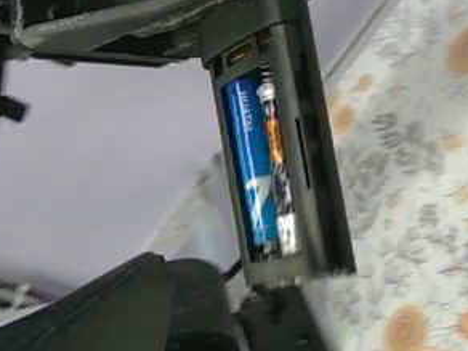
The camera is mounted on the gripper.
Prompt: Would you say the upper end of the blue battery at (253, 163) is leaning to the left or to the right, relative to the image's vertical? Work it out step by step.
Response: Ends: upper (239, 74); lower (267, 252)
Result: Left

